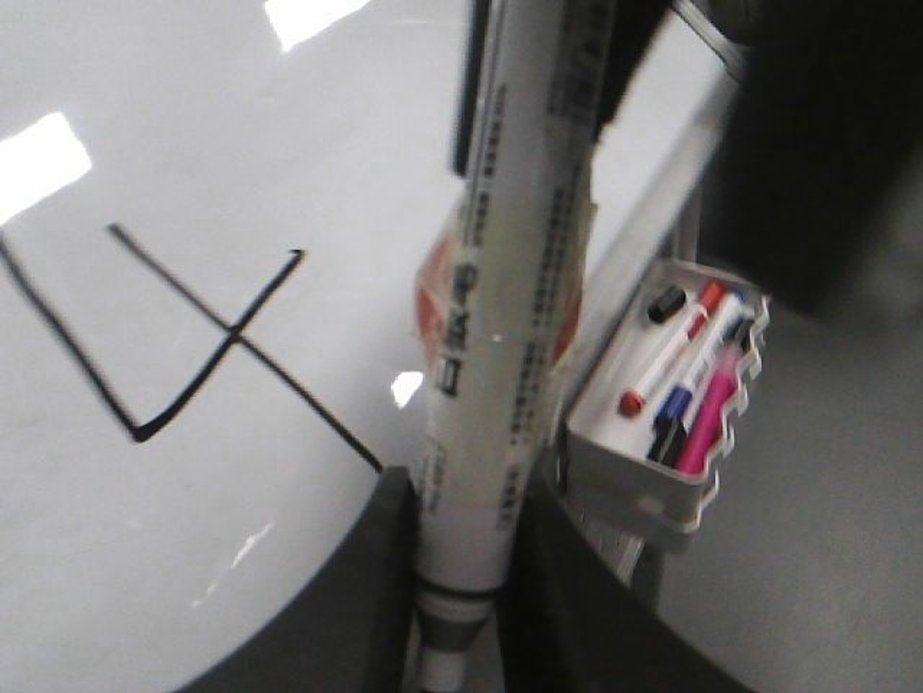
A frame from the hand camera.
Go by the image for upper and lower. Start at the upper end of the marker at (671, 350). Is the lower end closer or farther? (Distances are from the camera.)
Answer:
Closer
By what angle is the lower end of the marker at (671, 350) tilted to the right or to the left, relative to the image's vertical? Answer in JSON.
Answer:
{"direction": "left", "degrees": 37}
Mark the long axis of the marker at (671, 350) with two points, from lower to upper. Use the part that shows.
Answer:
(623, 413) and (722, 284)
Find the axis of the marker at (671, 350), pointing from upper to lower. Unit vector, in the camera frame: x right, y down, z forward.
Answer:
(-0.60, 0.57, -0.56)
